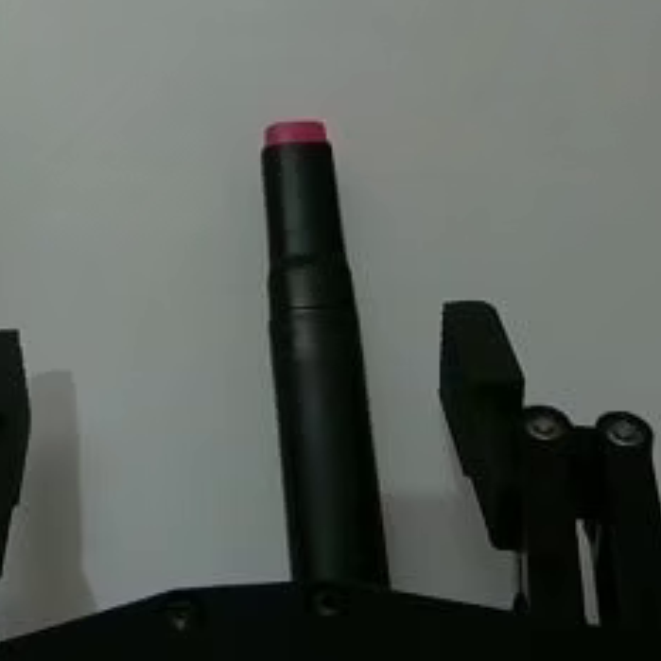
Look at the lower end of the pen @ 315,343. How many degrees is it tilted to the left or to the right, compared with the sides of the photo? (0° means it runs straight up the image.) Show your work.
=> Ends: lower 337,589; upper 296,121
Result: to the right by 5 deg
